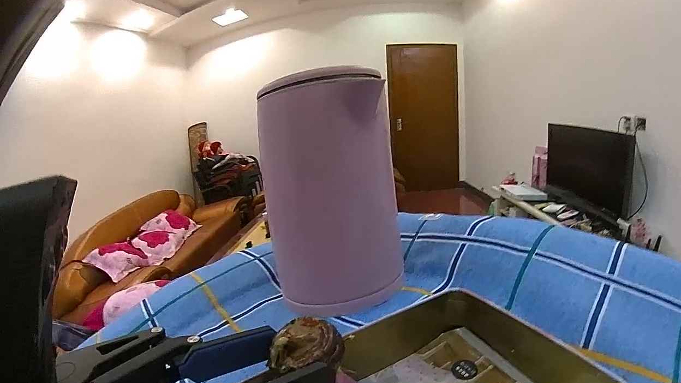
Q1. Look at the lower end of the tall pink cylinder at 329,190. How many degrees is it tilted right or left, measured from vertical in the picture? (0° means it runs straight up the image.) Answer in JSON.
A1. {"direction": "right", "degrees": 7}

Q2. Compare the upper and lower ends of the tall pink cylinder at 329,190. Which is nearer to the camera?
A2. Upper

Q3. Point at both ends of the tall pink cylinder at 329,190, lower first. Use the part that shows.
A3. 349,312 and 318,68

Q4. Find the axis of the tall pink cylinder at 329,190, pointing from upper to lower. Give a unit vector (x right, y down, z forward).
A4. x=0.14, y=0.98, z=0.16

